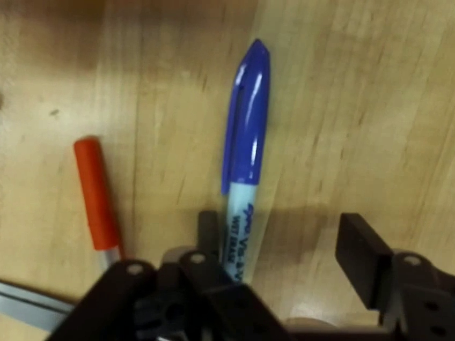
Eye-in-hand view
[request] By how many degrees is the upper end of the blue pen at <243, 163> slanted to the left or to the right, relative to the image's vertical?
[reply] right by 6 degrees
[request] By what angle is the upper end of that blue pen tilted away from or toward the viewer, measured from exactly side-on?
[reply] toward by 4 degrees
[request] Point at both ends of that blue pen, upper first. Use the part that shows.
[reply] <255, 39> and <232, 280>
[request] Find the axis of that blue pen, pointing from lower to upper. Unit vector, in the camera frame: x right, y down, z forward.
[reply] x=0.09, y=-0.99, z=-0.09
